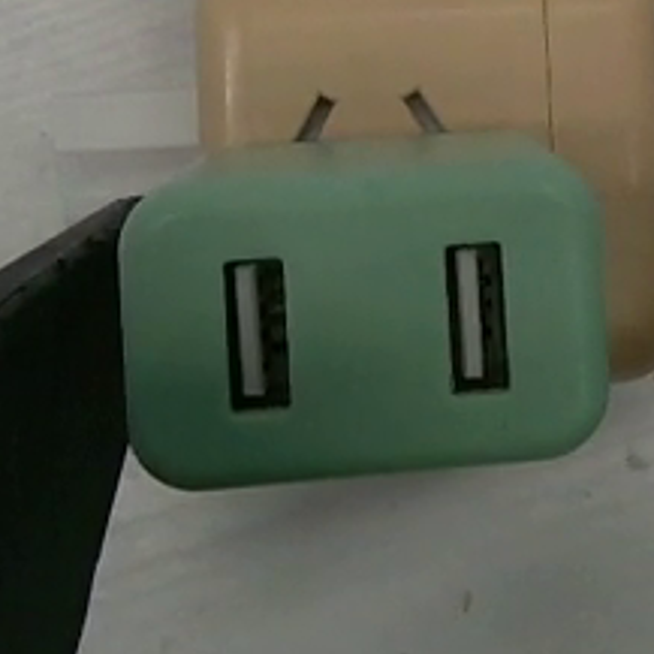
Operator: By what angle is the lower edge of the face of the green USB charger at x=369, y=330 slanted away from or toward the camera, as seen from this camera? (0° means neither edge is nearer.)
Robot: 10 degrees away
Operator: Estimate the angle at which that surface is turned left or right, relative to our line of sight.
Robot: 1 degree left
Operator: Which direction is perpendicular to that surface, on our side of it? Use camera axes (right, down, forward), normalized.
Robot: x=-0.06, y=0.17, z=-0.98
